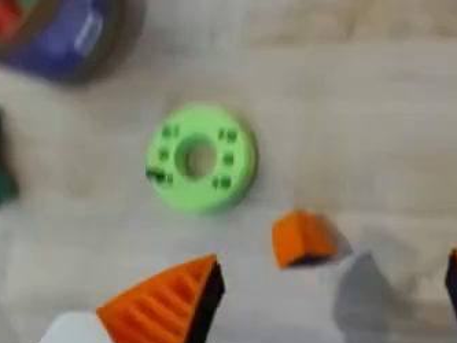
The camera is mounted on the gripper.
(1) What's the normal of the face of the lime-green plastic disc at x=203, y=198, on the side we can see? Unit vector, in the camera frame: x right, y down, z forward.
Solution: x=-0.42, y=-0.18, z=-0.89
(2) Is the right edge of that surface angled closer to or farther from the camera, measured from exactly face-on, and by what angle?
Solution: Closer to the camera by 28°.
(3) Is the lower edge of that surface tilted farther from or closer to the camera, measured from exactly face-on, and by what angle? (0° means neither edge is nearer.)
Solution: Closer to the camera by 8°.
